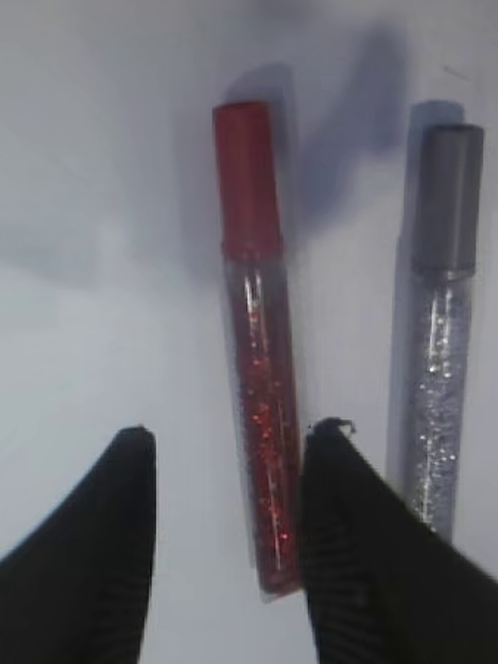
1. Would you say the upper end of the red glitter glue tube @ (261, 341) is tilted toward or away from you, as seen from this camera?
Toward
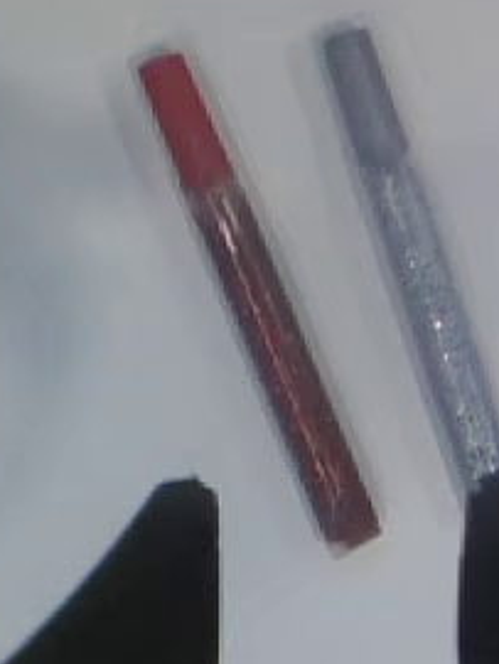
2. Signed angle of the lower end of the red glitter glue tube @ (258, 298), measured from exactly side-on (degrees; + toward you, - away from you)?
-2
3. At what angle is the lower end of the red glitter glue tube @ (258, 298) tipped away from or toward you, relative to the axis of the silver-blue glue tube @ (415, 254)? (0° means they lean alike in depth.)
Toward by 2 degrees
